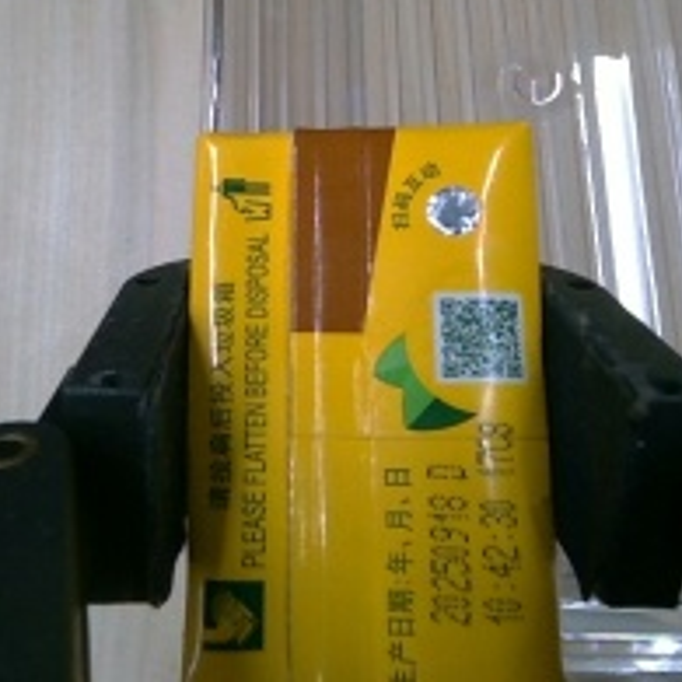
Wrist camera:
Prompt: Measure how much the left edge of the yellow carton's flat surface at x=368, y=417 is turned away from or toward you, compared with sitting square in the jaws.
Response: 4° away

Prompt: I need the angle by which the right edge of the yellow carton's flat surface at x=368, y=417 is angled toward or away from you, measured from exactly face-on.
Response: 3° away

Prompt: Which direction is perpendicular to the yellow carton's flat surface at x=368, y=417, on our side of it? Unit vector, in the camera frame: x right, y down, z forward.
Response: (0.02, -0.15, -0.99)

